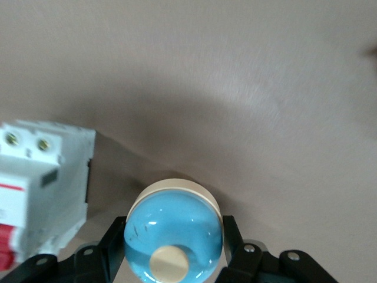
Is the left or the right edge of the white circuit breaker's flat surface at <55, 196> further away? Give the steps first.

Normal (right, down, forward): [0.98, 0.18, -0.02]
Result: The right edge

